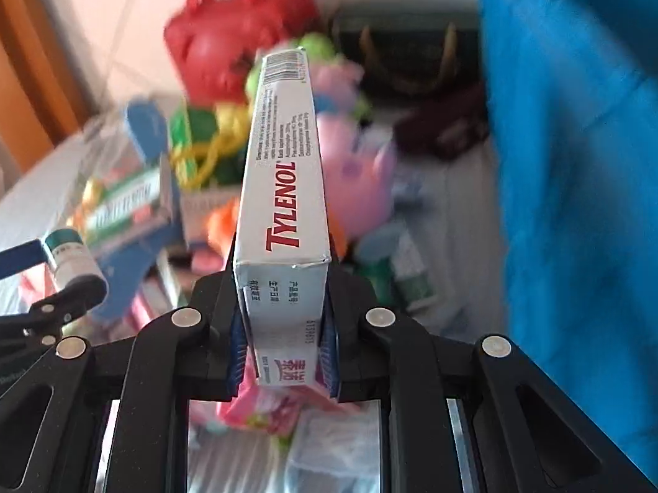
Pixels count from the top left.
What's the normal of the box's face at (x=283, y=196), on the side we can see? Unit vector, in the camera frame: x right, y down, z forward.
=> [0.07, -0.61, -0.79]
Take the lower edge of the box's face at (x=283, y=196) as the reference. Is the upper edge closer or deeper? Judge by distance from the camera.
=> deeper
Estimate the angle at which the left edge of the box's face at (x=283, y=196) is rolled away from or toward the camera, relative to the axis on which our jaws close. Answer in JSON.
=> {"direction": "away", "degrees": 1}
